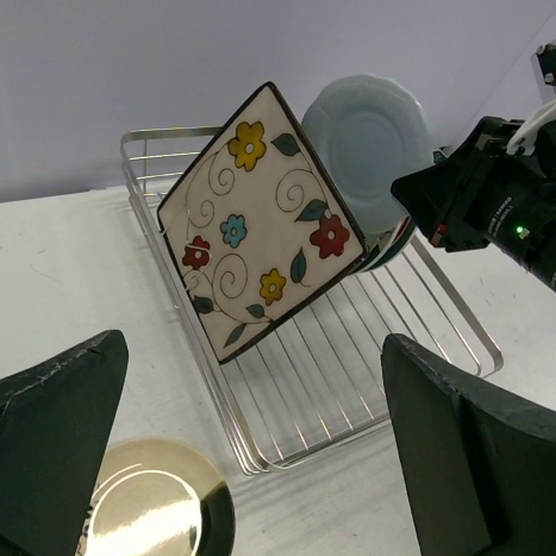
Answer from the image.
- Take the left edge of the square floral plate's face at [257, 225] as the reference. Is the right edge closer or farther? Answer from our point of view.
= closer
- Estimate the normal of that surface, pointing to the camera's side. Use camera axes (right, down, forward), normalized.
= (-0.63, 0.00, -0.78)
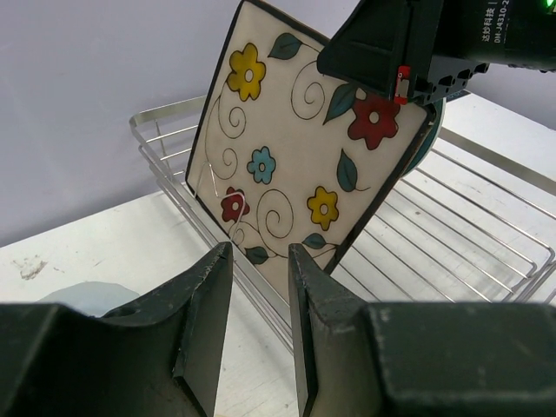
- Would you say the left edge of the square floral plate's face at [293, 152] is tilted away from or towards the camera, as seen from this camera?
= away from the camera
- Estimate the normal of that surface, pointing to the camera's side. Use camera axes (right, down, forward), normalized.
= (-0.67, 0.12, -0.73)
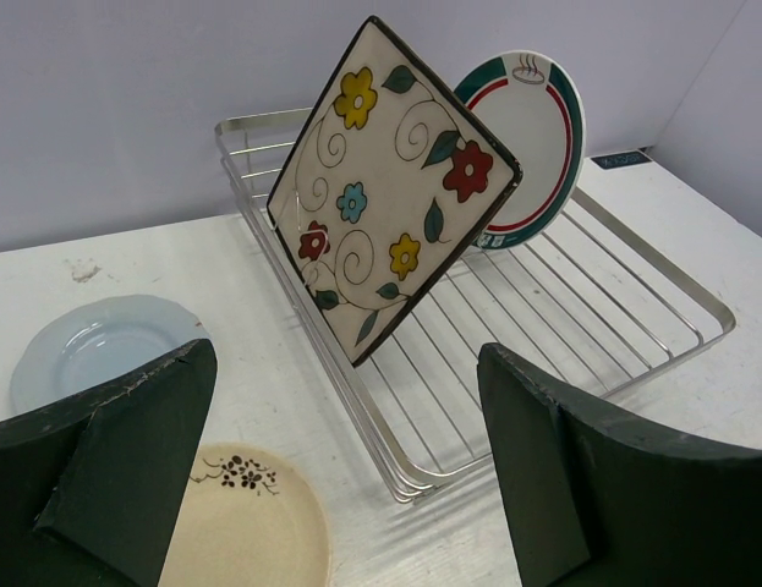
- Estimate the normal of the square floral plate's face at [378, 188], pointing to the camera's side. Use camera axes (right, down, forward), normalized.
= (-0.70, 0.00, -0.72)
